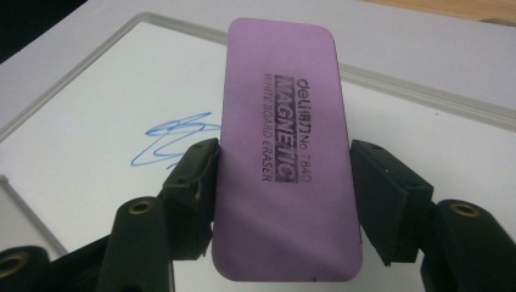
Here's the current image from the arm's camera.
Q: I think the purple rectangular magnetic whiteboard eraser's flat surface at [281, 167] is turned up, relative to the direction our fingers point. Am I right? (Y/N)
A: Y
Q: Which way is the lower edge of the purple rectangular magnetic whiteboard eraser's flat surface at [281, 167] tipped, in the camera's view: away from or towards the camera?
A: towards
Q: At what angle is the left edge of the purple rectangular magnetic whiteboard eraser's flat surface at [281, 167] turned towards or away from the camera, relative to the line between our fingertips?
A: 2 degrees towards
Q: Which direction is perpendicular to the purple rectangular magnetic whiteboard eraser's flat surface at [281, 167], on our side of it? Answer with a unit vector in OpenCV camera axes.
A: (0.05, -0.36, -0.93)
